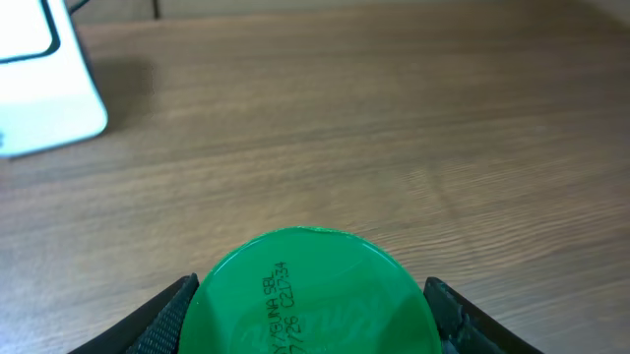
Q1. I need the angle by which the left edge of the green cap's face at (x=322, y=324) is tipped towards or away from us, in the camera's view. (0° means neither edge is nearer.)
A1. 0°

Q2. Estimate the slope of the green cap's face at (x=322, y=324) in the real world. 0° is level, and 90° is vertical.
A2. 10°

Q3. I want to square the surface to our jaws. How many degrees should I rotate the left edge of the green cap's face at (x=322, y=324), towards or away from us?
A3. turn it 1° towards us

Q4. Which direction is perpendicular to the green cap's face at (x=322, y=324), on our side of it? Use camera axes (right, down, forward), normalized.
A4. [-0.02, -0.48, -0.87]

